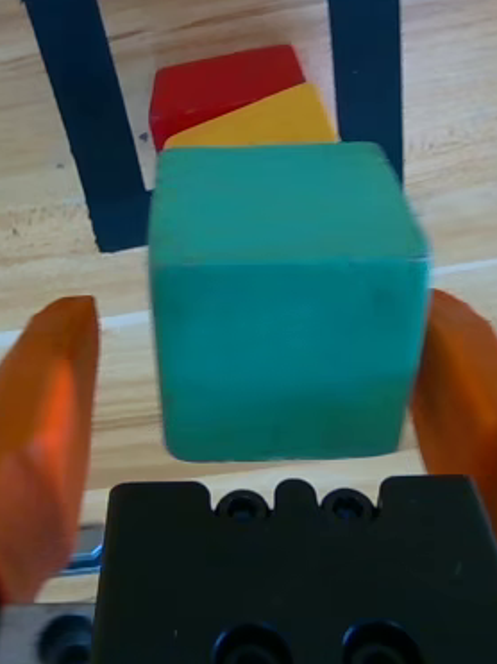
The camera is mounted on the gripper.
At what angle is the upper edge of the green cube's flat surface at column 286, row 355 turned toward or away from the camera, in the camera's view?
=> Toward by 37°.
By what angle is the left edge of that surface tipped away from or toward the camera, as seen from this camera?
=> Toward by 4°.
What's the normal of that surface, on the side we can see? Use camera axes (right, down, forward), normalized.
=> (0.01, 0.58, -0.81)
